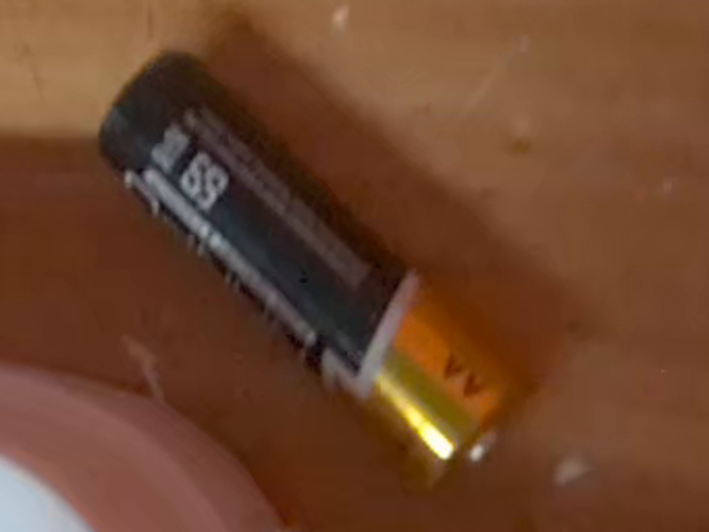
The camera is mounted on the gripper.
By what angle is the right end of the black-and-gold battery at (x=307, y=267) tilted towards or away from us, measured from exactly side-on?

14 degrees towards

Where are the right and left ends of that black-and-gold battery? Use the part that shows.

(x=493, y=443) and (x=121, y=92)

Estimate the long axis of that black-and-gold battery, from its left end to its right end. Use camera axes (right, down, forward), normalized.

x=0.74, y=0.64, z=-0.21

